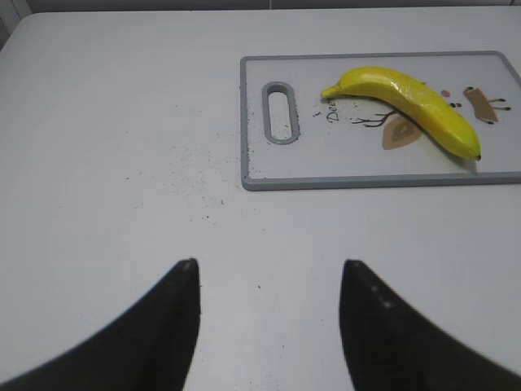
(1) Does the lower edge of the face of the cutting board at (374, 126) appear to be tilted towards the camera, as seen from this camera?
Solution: yes
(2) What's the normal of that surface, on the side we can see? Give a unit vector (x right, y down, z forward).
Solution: (-0.03, -0.60, -0.80)
